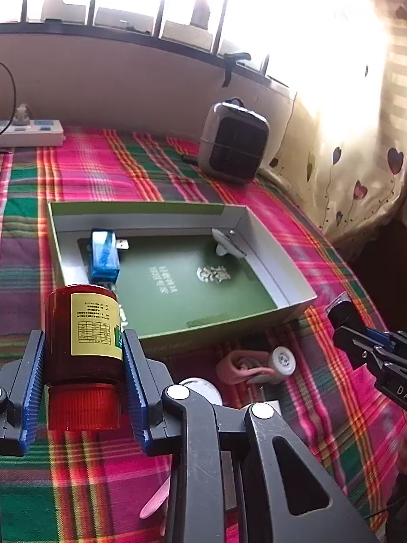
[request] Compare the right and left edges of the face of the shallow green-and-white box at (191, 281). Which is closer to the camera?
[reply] left
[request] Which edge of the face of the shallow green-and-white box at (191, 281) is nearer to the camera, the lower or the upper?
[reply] lower
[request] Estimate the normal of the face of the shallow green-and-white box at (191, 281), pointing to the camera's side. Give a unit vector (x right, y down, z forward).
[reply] x=0.41, y=-0.68, z=-0.61
